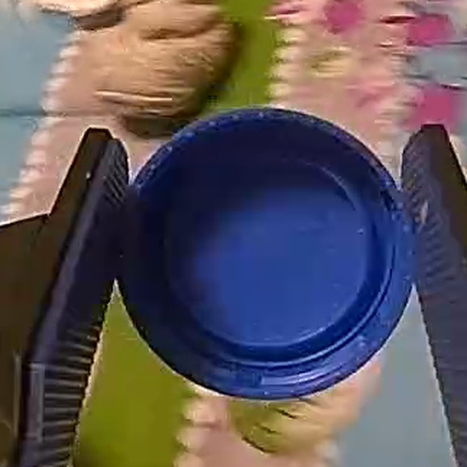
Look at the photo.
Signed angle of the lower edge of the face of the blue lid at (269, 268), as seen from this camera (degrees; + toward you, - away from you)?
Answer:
3
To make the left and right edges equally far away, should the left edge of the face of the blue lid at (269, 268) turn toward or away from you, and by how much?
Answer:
Turn it toward me by 2°
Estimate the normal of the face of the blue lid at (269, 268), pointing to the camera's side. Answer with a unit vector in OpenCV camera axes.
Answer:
[-0.07, -0.09, -0.99]
